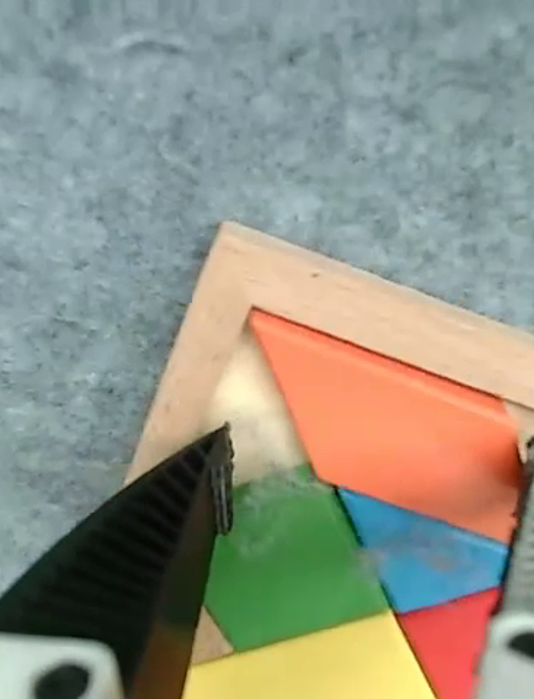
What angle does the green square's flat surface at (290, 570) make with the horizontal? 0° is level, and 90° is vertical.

2 deg.

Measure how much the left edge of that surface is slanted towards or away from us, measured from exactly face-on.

1 deg away from us.

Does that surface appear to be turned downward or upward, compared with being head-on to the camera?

Downward.

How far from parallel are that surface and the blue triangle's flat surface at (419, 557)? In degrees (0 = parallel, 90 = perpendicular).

2 deg.

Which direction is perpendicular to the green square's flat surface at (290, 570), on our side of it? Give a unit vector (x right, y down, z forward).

[-0.03, 0.43, -0.90]

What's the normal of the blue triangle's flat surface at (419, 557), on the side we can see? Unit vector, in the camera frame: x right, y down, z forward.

[-0.05, 0.45, -0.89]

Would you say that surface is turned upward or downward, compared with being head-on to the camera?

Downward.

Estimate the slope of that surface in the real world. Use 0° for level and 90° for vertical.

1 deg.

